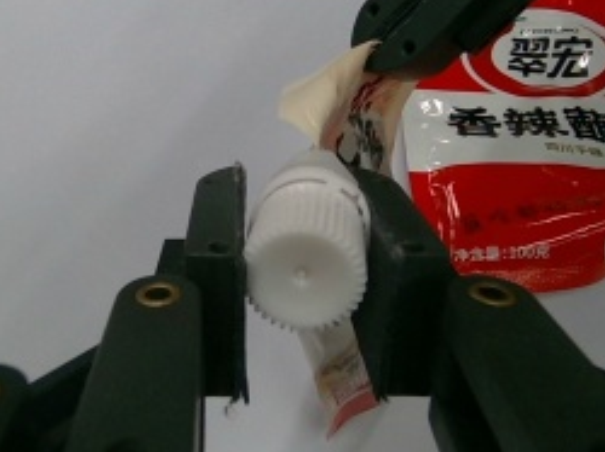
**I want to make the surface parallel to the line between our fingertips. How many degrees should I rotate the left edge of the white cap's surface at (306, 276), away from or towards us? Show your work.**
Normal (right, down, forward): [0.03, 0.31, -0.95]
Line between the fingertips: [0.99, 0.00, 0.12]
Result: turn it towards us by 5 degrees

